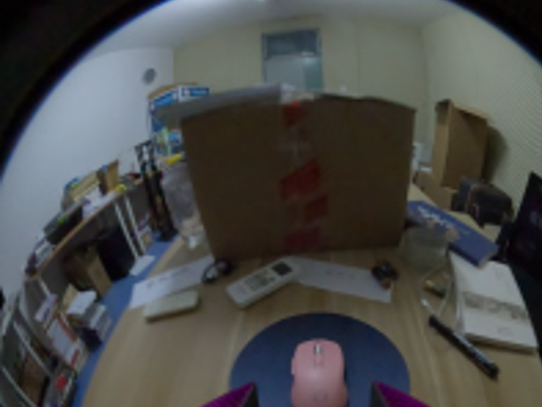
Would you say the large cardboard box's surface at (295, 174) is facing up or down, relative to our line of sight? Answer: down
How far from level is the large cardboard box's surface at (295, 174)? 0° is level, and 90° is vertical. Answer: 89°
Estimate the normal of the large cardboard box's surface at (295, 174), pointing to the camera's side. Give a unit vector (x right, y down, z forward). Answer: (-0.05, 0.36, -0.93)
